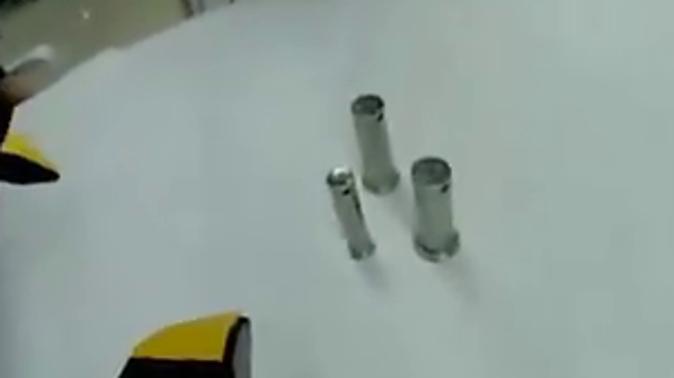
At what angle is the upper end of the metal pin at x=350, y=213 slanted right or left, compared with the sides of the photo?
left by 17 deg
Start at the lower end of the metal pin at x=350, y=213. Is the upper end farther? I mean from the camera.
no
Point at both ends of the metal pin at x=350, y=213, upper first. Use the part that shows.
x=336, y=168 and x=364, y=258
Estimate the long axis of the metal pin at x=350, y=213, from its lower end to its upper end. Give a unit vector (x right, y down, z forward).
[-0.20, -0.66, -0.73]
